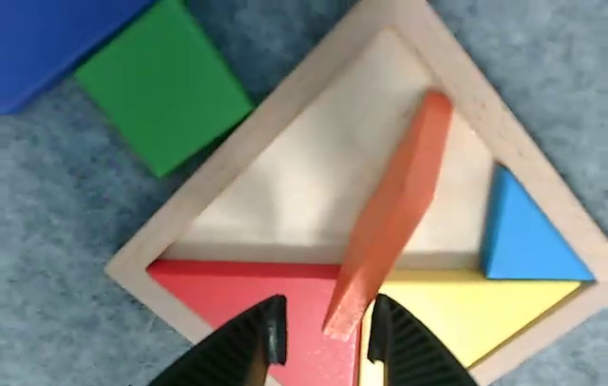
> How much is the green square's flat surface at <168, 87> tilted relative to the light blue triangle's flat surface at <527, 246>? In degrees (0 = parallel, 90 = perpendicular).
2°
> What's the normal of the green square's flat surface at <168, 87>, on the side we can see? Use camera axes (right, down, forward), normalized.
x=-0.03, y=0.28, z=-0.96
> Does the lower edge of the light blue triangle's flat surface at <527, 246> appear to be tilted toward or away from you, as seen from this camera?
away
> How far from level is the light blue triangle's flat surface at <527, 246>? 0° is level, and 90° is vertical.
4°
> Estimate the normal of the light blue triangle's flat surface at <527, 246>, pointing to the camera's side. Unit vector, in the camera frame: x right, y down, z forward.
x=-0.01, y=0.24, z=-0.97
